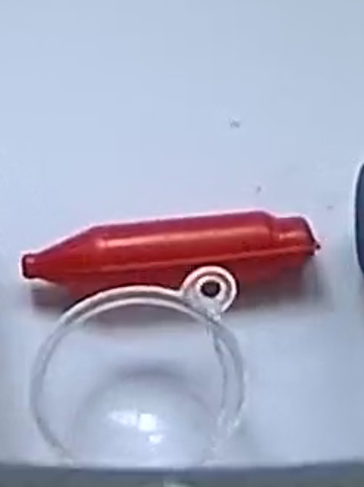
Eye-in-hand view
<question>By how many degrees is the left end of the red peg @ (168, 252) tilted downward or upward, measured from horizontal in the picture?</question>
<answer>downward by 6°</answer>
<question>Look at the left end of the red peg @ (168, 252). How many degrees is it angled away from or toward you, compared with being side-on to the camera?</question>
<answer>away from me by 2°</answer>
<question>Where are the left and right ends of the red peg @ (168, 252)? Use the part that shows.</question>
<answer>(21, 267) and (315, 234)</answer>
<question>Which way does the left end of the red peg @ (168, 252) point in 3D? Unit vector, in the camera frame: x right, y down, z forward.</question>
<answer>x=-0.99, y=0.12, z=0.03</answer>
